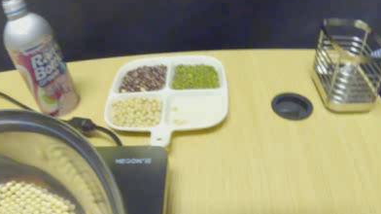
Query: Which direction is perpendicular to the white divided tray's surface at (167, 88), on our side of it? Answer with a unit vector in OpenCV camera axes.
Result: x=-0.10, y=-0.73, z=-0.67
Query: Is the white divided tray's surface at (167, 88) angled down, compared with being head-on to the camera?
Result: no
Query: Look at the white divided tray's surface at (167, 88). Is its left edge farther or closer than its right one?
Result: farther
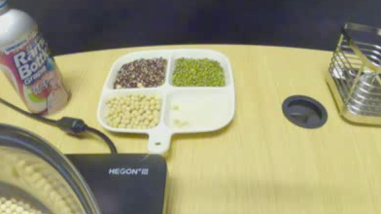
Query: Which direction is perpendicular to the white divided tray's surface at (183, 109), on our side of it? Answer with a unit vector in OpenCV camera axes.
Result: x=-0.08, y=-0.70, z=-0.71
